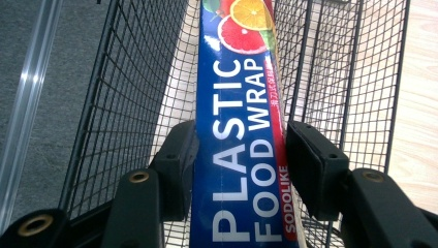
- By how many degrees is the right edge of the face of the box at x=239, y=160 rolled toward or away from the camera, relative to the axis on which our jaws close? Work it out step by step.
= Normal (right, down, forward): [-0.03, -0.41, -0.91]
Line between the fingertips: [1.00, 0.00, 0.00]
Result: 2° toward the camera
